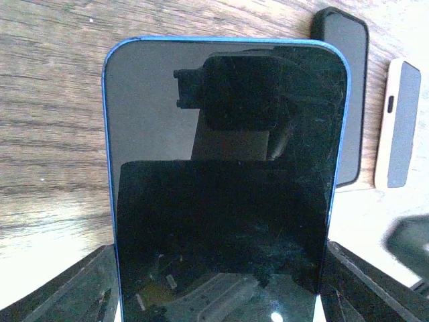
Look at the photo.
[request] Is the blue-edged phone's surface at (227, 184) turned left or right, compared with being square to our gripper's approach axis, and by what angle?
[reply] Left by 1°
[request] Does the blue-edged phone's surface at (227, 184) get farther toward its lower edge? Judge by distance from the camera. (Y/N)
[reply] Y
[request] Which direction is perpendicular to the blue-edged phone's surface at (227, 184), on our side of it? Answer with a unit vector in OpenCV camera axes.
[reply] x=-0.02, y=0.25, z=-0.97
